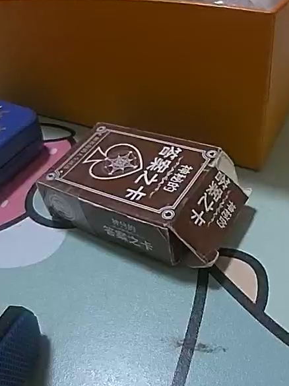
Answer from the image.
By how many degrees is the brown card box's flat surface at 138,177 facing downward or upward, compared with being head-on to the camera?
47° up
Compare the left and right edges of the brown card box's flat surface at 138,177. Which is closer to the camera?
right
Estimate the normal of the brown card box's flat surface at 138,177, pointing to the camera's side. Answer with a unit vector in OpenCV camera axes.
[-0.23, -0.68, -0.69]
